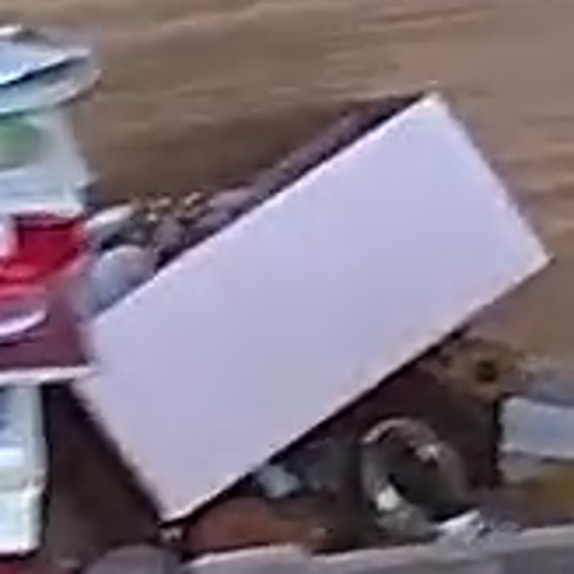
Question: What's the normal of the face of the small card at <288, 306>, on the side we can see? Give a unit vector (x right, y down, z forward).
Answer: x=0.14, y=0.10, z=-0.99

